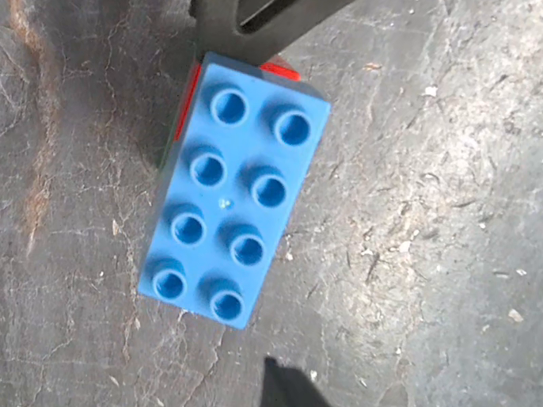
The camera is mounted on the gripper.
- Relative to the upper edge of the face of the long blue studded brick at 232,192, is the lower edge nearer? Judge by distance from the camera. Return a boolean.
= False
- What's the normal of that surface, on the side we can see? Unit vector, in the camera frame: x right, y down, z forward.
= (0.06, 0.35, -0.94)
